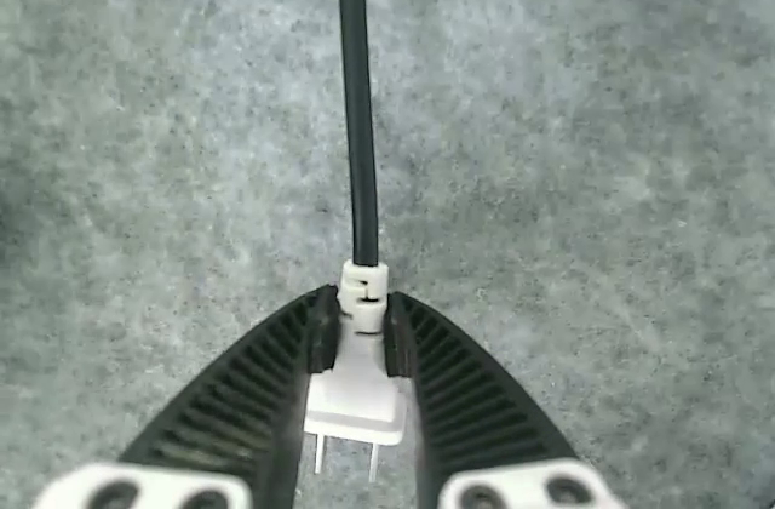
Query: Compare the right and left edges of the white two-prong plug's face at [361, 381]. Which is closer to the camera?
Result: Right
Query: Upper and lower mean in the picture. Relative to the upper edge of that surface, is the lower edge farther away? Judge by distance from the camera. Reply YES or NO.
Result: YES
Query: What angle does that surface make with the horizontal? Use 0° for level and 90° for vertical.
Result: 14°
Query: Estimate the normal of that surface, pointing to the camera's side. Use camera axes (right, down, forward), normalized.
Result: x=-0.22, y=0.20, z=-0.95
